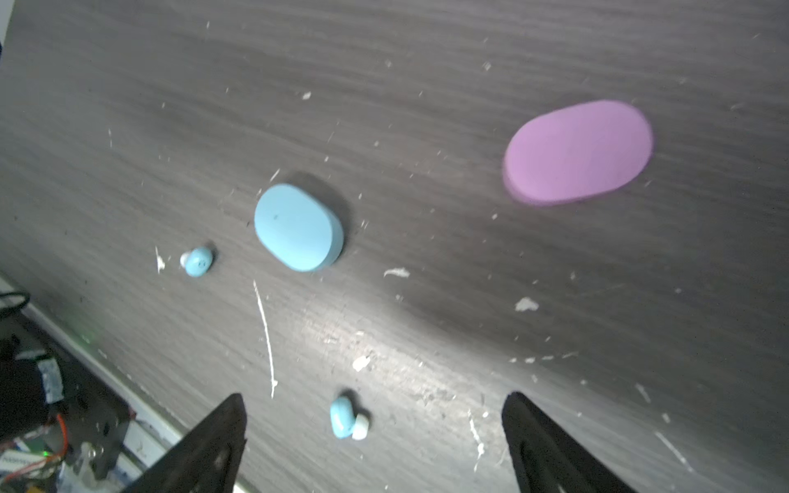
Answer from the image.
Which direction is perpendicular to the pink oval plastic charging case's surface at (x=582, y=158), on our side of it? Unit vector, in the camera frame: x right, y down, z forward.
(-0.28, 0.04, -0.96)
